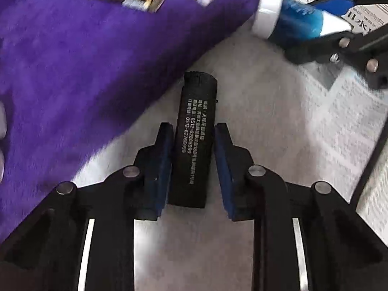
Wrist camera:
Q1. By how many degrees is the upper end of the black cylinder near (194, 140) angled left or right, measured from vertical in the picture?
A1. Right by 8 degrees.

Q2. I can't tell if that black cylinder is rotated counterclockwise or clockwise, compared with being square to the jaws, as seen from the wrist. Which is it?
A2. Clockwise.

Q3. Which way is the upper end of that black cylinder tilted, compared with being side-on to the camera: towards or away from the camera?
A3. Away from the camera.

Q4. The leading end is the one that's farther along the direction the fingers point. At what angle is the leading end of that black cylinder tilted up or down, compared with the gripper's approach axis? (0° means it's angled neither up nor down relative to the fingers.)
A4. Up by 47 degrees.

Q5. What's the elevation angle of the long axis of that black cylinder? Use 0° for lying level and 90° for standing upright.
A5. 2 degrees.

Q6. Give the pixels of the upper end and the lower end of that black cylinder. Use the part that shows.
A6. (203, 72) and (185, 207)

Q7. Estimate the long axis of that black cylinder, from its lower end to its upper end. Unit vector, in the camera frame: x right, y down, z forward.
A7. [0.13, -0.98, 0.16]

